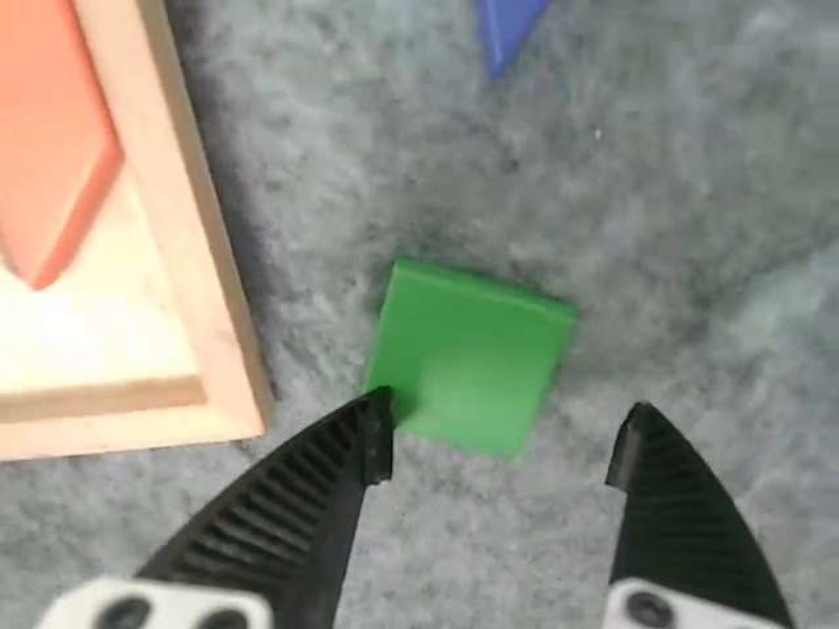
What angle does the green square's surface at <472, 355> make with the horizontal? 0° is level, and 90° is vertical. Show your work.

Normal (right, down, forward): (-0.06, 0.43, -0.90)
Up: (-0.04, 0.44, -0.89)
Result: 2 degrees

